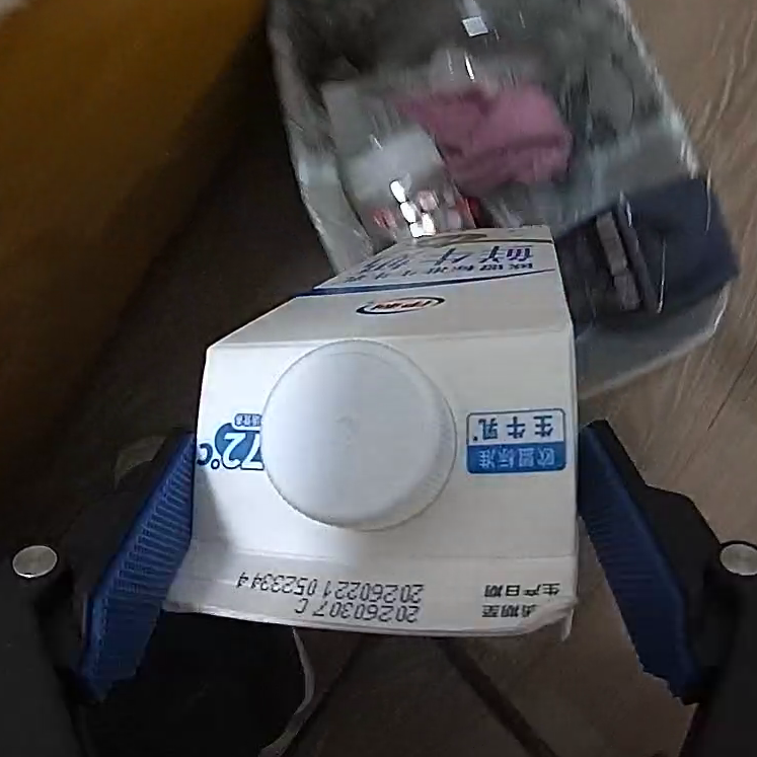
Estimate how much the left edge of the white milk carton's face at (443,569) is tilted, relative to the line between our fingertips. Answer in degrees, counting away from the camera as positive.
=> 12
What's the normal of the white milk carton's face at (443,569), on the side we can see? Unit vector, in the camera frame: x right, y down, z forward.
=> (-0.21, -0.29, -0.93)
